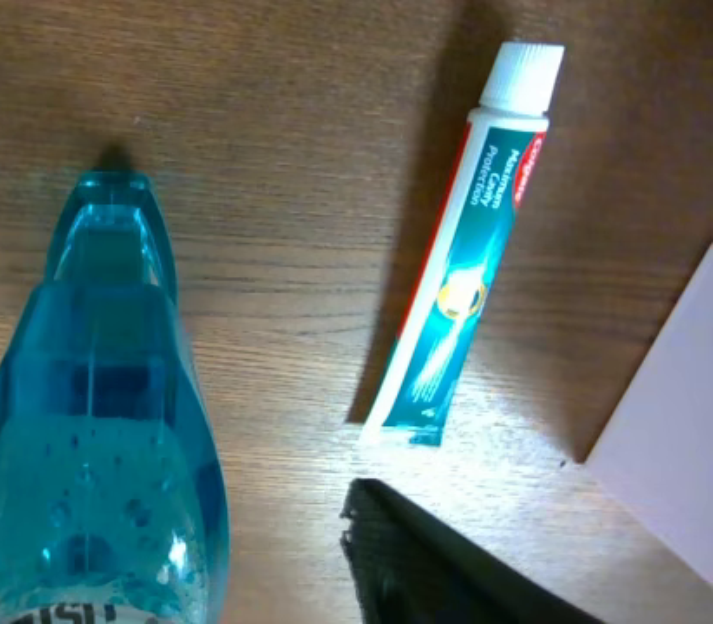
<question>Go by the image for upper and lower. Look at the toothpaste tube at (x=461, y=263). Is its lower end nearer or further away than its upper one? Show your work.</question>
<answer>Ends: lower (x=400, y=453); upper (x=531, y=43)
Axis, upper to lower (right, down, forward): (-0.20, 0.88, 0.43)
Result: further away</answer>
